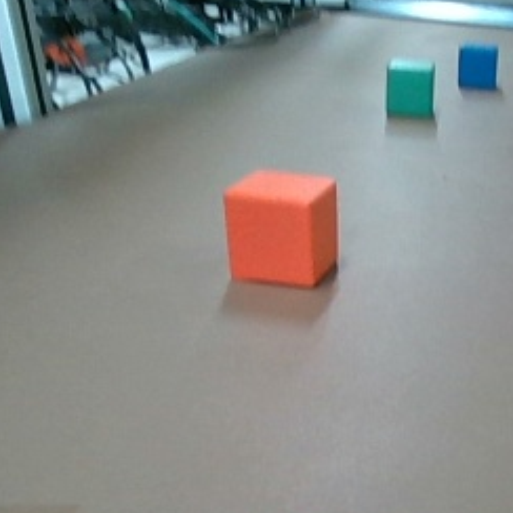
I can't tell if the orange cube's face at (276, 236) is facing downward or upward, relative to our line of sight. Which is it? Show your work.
Normal (right, down, forward): (-0.37, 0.34, -0.86)
Result: Down
